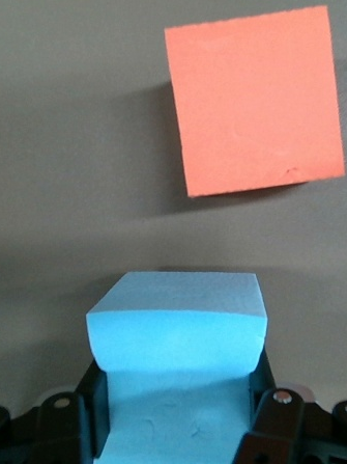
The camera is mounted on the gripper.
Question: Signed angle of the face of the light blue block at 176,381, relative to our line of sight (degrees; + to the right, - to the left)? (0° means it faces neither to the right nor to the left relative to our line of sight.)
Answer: -6

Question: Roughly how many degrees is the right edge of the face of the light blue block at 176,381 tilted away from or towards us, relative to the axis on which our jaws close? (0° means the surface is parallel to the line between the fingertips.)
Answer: 2° towards us

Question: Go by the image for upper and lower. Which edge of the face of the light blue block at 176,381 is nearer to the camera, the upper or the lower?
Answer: the upper edge

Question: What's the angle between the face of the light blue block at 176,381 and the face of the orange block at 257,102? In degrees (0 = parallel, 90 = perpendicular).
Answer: 2°

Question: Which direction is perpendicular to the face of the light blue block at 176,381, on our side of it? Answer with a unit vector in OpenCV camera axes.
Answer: (-0.11, 0.13, -0.99)

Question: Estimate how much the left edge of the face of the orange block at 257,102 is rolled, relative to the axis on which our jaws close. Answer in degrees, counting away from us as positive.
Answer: 2

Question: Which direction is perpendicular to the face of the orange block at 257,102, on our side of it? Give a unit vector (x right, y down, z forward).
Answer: (-0.12, 0.10, -0.99)

